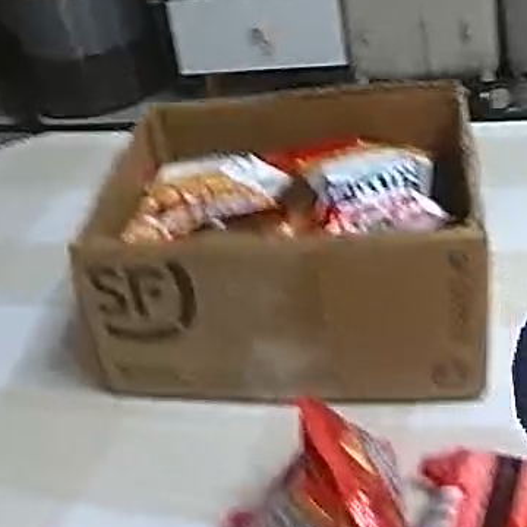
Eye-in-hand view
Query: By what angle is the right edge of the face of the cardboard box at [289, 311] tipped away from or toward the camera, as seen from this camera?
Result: Toward the camera by 11°
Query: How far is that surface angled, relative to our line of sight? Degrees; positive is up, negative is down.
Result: -38
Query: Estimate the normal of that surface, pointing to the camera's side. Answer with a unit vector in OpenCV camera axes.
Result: [-0.18, 0.56, -0.81]
